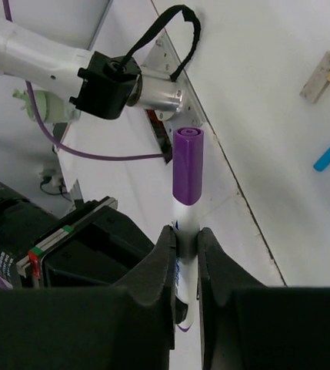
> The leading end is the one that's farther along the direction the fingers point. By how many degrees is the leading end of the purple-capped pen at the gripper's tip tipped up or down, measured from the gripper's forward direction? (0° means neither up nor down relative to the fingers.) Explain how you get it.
Ends: upper (x=187, y=128); lower (x=186, y=330)
Axis, lower to upper (right, down, forward): [-0.03, -0.87, -0.49]
Fingers: [0.05, -0.75, 0.66]
Result: up by 71°
